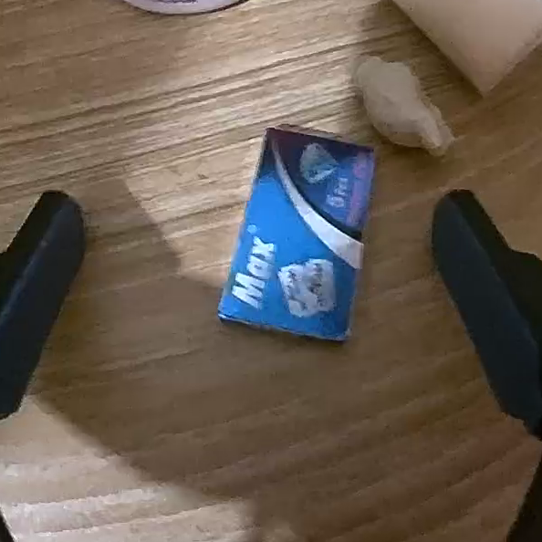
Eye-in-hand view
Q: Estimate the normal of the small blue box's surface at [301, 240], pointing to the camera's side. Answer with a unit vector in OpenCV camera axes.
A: (0.05, -0.22, -0.97)
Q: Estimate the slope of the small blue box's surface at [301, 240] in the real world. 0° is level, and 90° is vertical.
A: 1 degree
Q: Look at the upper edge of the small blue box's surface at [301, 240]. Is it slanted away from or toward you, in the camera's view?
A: Away
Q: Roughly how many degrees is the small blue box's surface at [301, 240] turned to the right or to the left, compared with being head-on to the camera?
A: 6 degrees right
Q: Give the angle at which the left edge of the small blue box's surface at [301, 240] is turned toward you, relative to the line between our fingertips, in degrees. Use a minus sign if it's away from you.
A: 1
